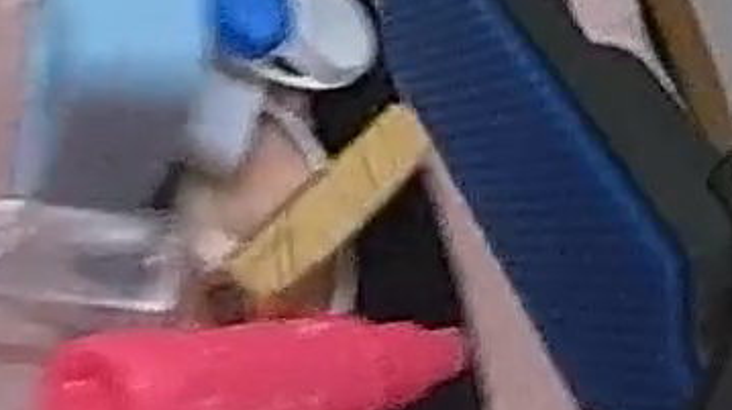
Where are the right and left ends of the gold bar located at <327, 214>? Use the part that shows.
<418, 121> and <233, 303>
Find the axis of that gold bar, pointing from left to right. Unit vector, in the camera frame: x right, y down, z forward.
[0.45, -0.49, 0.75]
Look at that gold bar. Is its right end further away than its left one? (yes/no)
Yes
